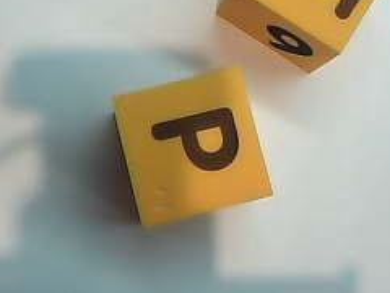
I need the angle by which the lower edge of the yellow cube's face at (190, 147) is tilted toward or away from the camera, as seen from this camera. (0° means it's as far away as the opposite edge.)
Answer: Toward the camera by 3 degrees
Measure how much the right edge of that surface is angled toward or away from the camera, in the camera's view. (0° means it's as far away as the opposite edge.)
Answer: Away from the camera by 5 degrees
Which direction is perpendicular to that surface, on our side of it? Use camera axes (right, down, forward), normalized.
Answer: [0.09, -0.05, -0.99]
